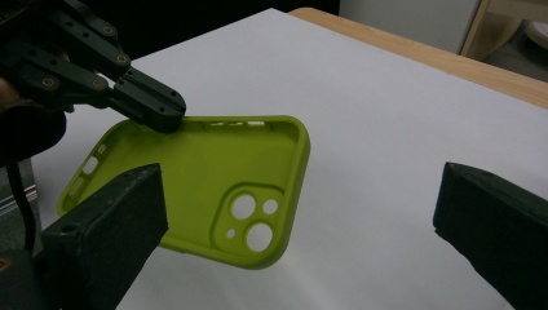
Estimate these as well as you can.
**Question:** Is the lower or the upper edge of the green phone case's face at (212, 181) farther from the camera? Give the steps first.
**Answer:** Normal (right, down, forward): (-0.35, -0.50, -0.79)
Result: Upper

